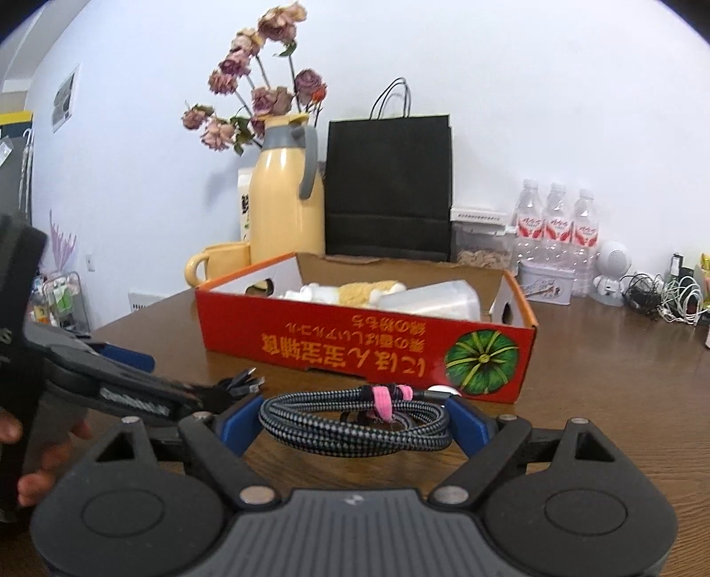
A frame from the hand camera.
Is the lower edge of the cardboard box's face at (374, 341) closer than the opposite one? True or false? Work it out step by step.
Normal (right, down, forward): [-0.32, 0.30, -0.90]
Result: False
